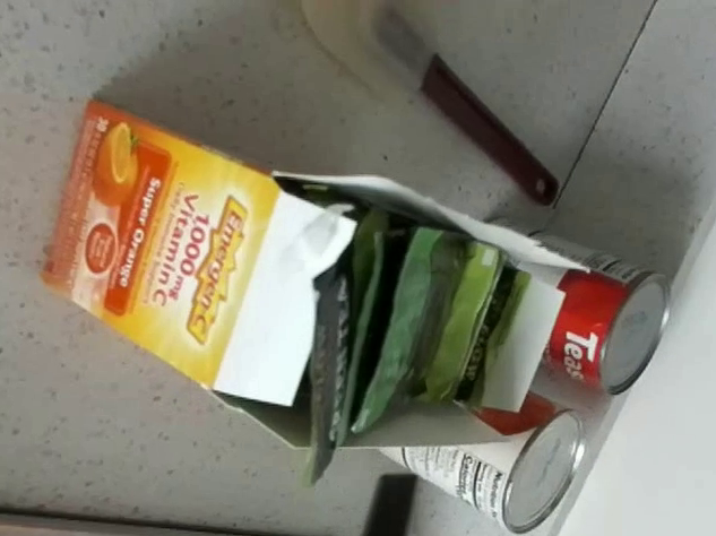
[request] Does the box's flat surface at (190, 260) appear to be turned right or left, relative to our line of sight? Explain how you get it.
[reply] Normal (right, down, forward): x=-0.63, y=-0.16, z=-0.76
Result: left
